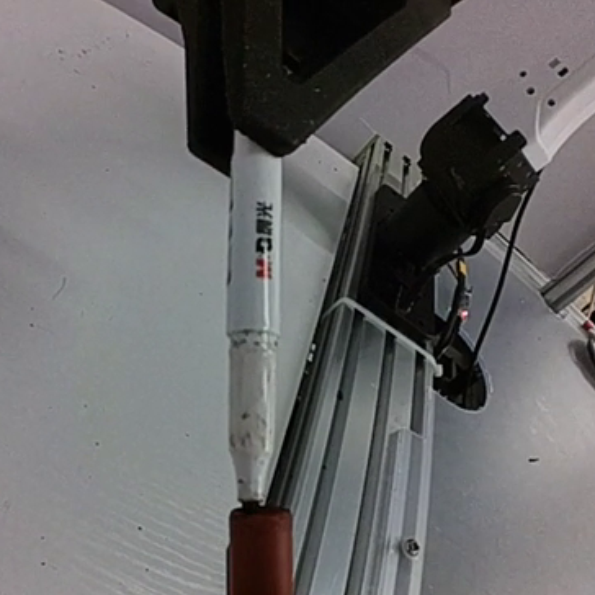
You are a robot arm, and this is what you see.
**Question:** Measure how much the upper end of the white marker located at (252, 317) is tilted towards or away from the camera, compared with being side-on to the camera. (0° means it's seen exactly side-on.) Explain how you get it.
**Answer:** Ends: upper (256, 133); lower (250, 502)
Axis, lower to upper (right, down, forward): [0.00, -0.96, 0.27]
Result: 15° away from the camera

